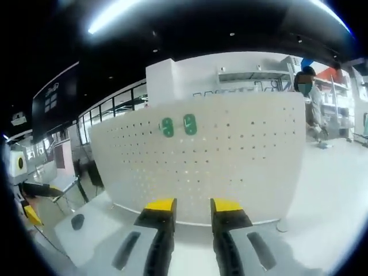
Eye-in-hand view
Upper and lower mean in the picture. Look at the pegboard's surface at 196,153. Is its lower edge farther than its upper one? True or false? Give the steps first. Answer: Normal (right, down, forward): (-0.31, 0.21, -0.93)
Result: True
